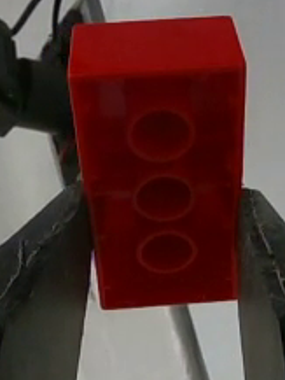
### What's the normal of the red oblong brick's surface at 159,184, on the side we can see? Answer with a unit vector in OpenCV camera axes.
(0.04, 0.63, -0.77)

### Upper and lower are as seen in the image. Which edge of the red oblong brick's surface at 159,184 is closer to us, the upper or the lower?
the upper edge

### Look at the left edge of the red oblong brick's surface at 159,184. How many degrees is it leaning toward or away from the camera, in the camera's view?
5° toward the camera

